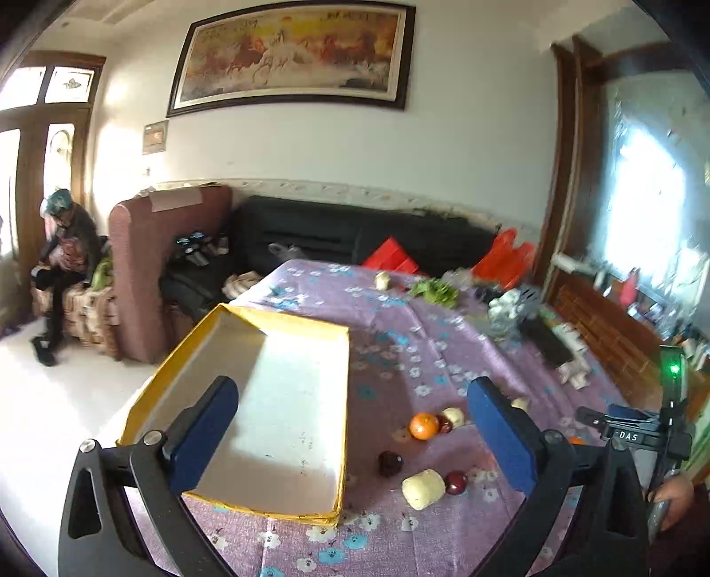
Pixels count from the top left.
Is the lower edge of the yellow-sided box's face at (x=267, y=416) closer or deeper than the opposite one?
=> closer
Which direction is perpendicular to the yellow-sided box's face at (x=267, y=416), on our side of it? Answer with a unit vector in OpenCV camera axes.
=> [0.23, -0.89, -0.39]
